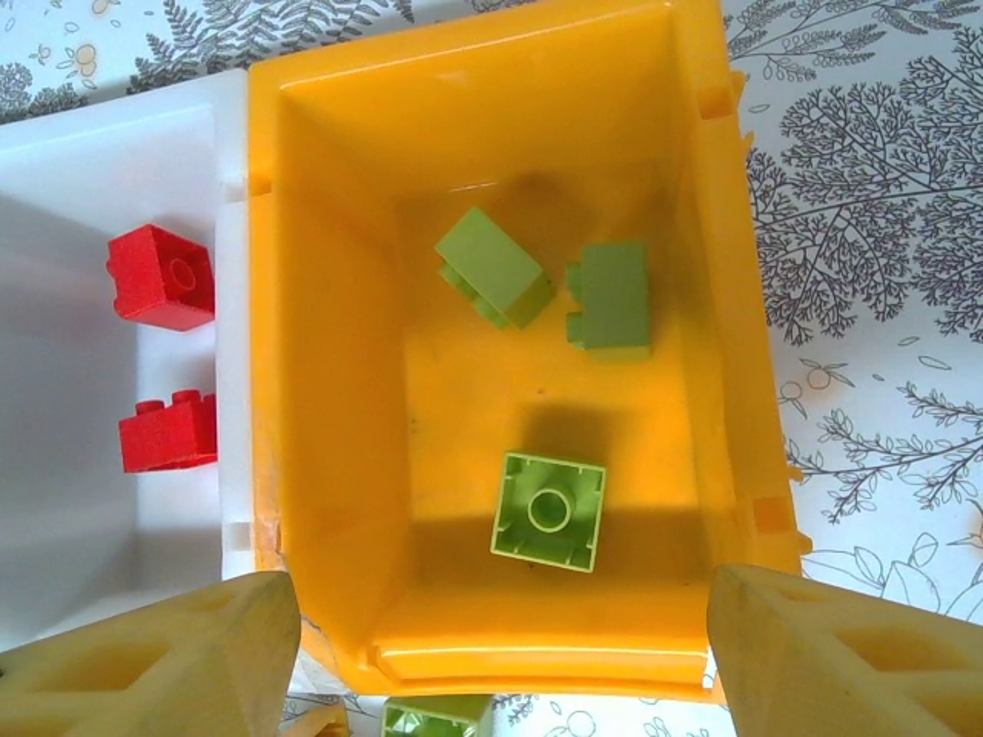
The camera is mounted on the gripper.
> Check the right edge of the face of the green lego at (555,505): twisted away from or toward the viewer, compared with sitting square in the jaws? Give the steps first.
Normal (right, down, forward): (-0.31, -0.09, -0.95)
Line between the fingertips: (1.00, -0.02, -0.01)
Result: Toward the viewer
